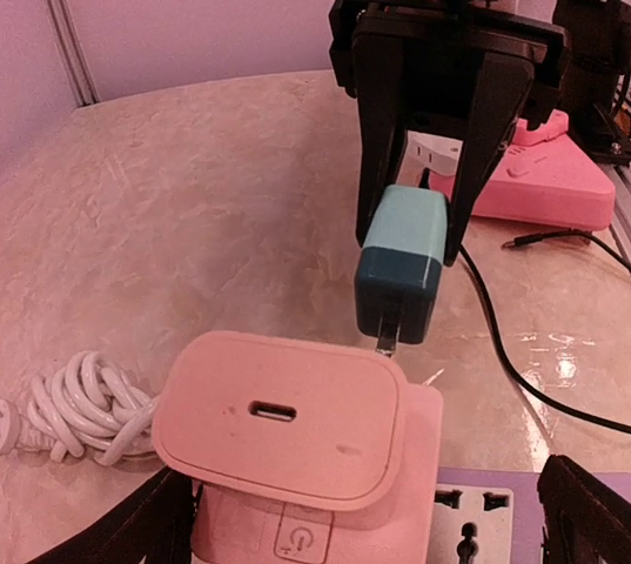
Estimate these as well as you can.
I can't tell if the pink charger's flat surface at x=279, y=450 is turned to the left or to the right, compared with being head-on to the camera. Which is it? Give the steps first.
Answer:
Normal (right, down, forward): x=-0.14, y=-0.55, z=-0.82
Result: To the left
